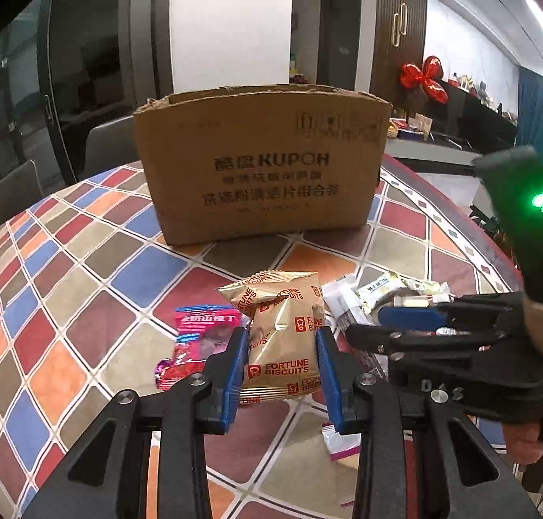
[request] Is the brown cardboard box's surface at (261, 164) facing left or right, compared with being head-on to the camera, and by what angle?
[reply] 7 deg right
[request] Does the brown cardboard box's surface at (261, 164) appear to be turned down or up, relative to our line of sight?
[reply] down
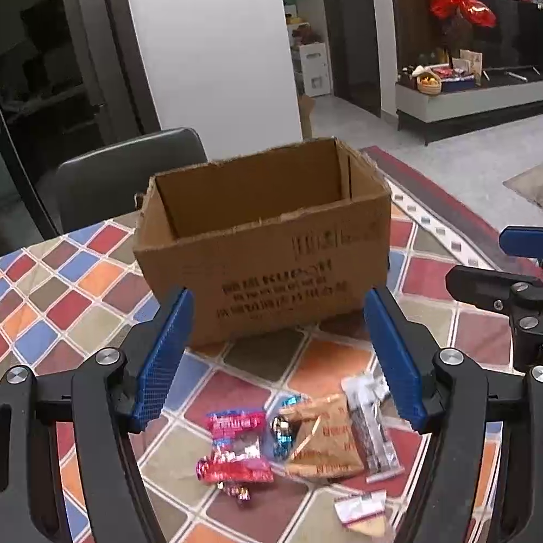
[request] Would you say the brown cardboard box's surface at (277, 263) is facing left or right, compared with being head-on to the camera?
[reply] right
